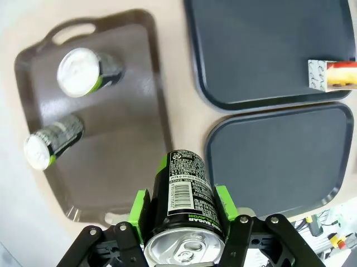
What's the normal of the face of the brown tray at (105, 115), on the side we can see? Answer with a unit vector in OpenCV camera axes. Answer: (-0.01, 0.35, -0.94)
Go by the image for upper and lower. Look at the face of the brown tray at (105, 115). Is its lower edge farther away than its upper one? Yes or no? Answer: yes
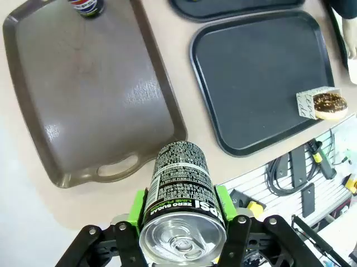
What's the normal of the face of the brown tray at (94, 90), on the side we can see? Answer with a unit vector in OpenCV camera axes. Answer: (0.13, 0.23, -0.97)
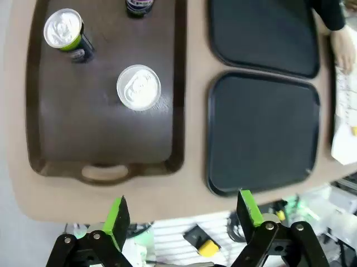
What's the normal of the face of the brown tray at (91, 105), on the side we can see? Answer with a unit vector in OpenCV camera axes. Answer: (0.24, 0.16, -0.96)
